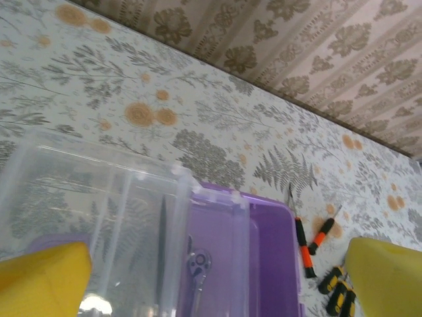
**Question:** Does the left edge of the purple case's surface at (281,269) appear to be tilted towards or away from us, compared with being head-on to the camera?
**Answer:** away from us

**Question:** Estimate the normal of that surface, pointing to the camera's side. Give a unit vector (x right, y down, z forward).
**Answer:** (-0.87, -0.28, -0.41)

